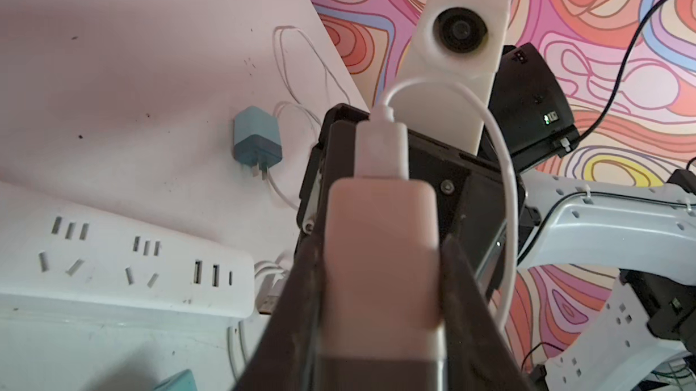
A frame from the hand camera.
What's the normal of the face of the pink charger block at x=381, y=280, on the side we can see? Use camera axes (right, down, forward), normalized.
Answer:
x=-0.07, y=-0.20, z=-0.98
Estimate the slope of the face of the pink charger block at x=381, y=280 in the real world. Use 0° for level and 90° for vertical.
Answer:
64°
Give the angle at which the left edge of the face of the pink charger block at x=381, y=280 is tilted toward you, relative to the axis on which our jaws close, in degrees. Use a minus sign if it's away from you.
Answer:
0
